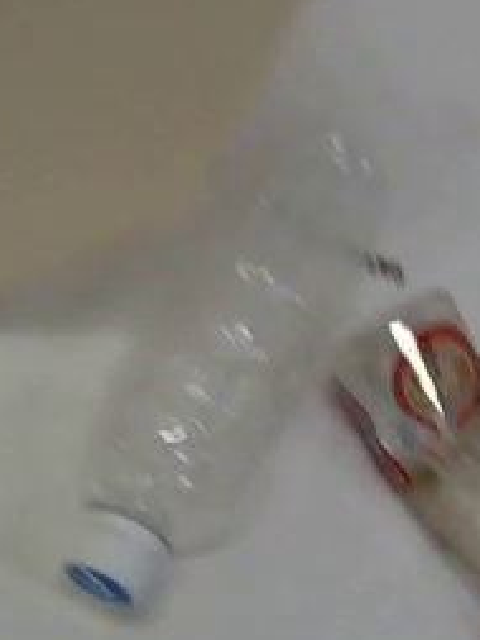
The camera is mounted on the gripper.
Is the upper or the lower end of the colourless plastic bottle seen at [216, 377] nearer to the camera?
Lower.

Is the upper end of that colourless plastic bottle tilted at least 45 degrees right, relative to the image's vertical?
No.

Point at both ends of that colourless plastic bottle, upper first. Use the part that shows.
[349, 143] and [93, 597]

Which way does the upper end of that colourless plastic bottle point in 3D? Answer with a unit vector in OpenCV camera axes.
x=0.40, y=-0.67, z=0.62

